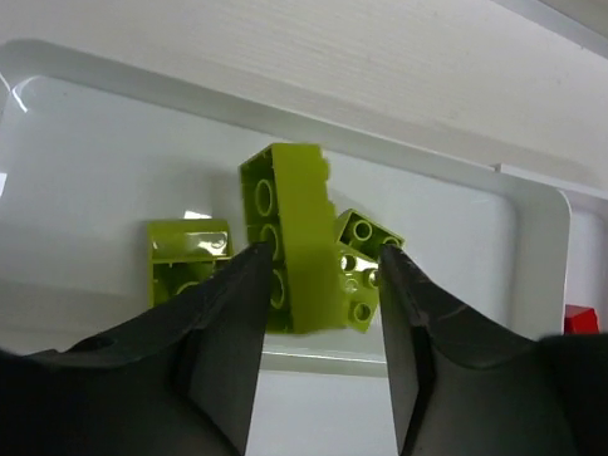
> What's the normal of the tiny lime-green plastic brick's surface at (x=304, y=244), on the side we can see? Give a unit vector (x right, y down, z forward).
(0.25, -0.26, -0.93)
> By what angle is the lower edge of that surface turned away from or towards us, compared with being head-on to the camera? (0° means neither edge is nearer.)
Towards by 14°
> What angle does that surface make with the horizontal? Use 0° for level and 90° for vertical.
14°
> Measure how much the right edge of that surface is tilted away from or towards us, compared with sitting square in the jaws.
Away by 20°
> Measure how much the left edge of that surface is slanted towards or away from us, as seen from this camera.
Towards by 15°
